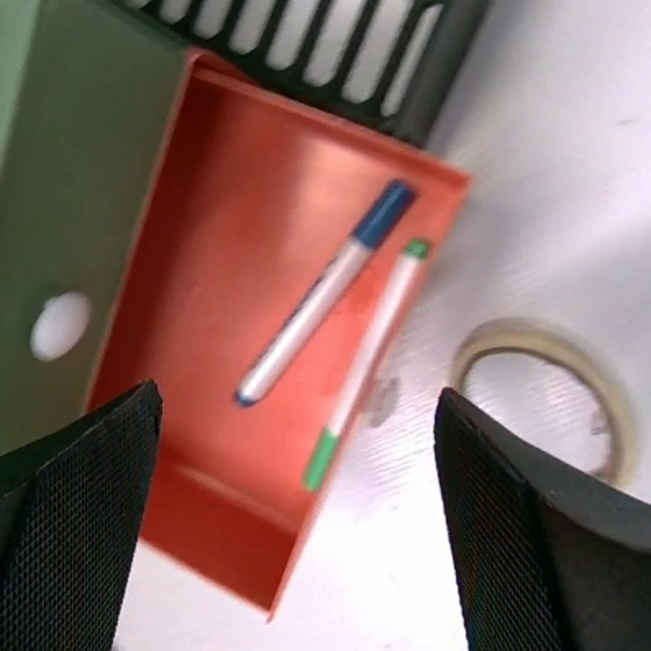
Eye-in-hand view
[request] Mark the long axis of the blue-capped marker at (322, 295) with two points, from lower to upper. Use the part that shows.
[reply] (239, 405) and (407, 184)
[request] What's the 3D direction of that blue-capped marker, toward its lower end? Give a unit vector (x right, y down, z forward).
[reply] x=-0.58, y=0.75, z=0.32
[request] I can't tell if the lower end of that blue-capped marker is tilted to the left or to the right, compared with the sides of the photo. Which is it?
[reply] left
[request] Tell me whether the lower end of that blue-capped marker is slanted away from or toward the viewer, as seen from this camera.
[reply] away
